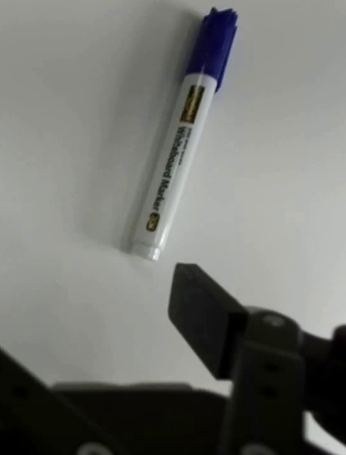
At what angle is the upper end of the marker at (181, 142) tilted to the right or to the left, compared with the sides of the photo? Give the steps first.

Ends: upper (225, 8); lower (142, 257)
Result: Right by 18 deg

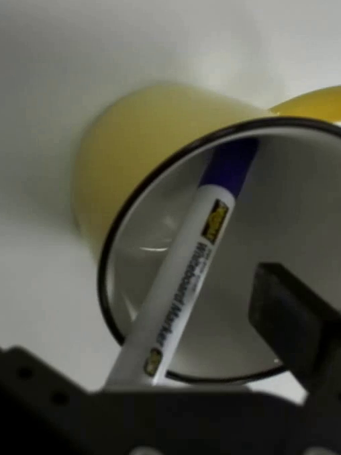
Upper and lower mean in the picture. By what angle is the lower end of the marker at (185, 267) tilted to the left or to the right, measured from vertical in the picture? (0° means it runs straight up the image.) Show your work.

Ends: lower (128, 397); upper (243, 134)
Result: Left by 24 deg

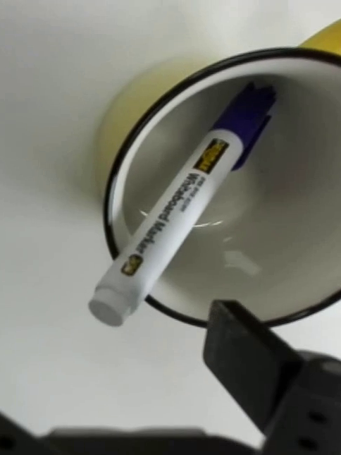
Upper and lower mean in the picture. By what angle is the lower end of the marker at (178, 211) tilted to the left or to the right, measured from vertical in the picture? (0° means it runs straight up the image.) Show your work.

Ends: lower (100, 320); upper (268, 85)
Result: Left by 35 deg

